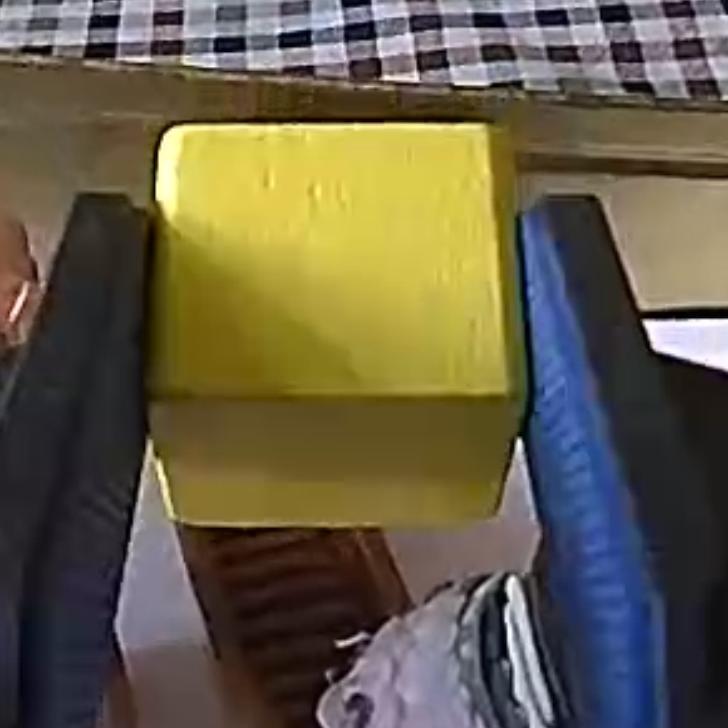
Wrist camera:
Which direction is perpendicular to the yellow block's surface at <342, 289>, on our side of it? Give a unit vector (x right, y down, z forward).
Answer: (0.00, -0.29, -0.96)
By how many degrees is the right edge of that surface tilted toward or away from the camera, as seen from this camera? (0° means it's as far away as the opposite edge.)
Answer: toward by 1°
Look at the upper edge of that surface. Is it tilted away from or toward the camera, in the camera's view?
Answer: away
